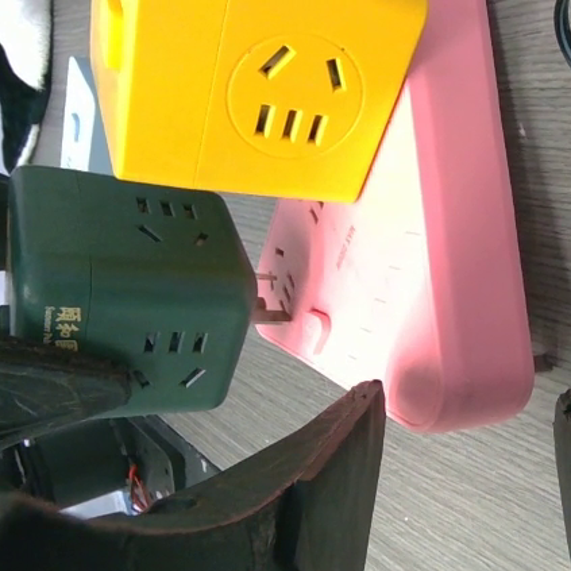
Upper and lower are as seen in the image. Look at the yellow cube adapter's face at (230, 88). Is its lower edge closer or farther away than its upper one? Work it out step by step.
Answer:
Normal (right, down, forward): [0.23, 0.68, -0.69]
Result: Farther away
